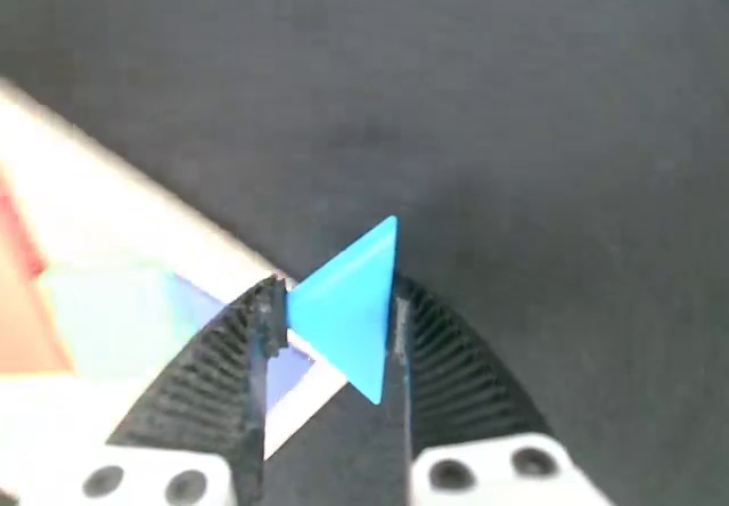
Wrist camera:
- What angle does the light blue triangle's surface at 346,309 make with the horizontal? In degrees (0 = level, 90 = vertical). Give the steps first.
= Normal (right, down, forward): x=0.16, y=0.38, z=-0.91
Up: x=-0.01, y=0.44, z=-0.90
Result: 10 degrees.
